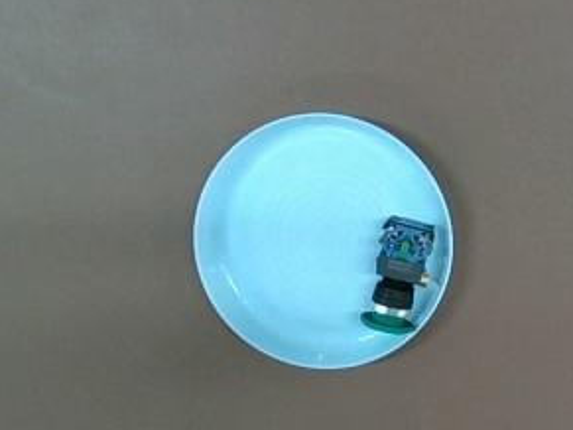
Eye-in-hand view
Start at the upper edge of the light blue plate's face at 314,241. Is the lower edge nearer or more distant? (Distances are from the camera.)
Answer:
more distant
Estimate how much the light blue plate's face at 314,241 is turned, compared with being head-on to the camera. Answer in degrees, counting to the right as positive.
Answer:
-15
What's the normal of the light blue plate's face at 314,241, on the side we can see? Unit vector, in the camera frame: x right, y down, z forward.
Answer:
x=-0.29, y=0.15, z=-0.95
